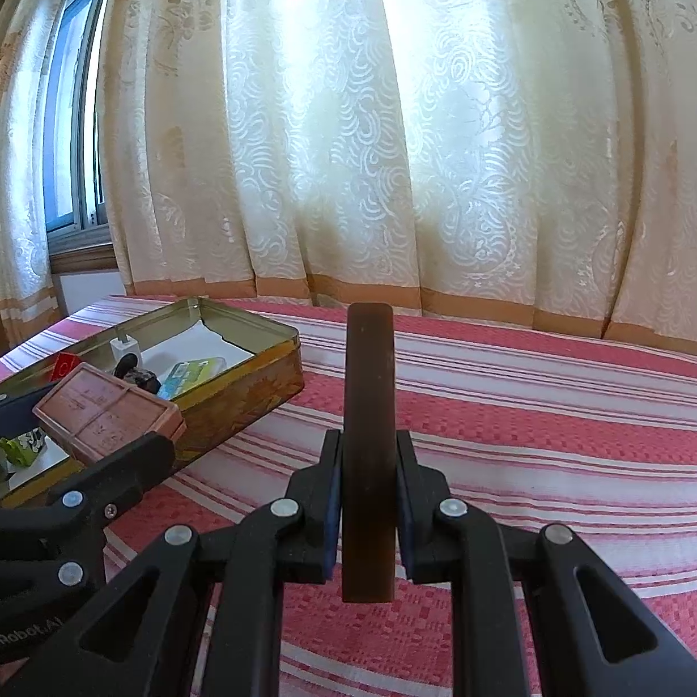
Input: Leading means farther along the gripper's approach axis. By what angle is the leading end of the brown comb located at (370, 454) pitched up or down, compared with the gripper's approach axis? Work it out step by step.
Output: Ends: upper (371, 303); lower (368, 602)
Axis, lower to upper (right, down, forward): x=0.03, y=-0.94, z=0.35
Fingers: x=0.04, y=-0.25, z=0.97
Result: up by 55°
